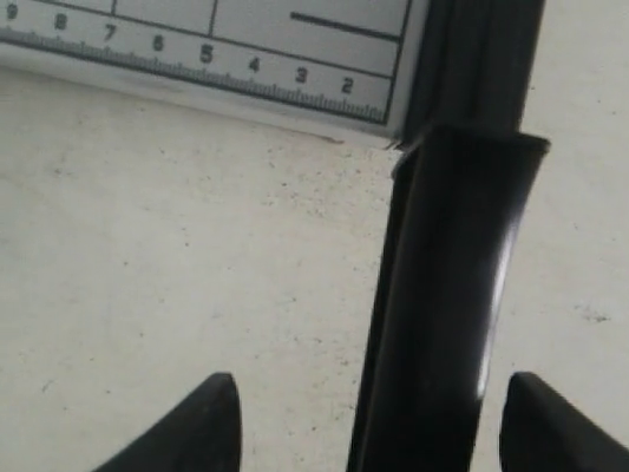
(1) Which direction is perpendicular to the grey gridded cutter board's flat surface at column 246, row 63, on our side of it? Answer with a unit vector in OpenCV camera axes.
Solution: x=-0.05, y=0.09, z=-1.00
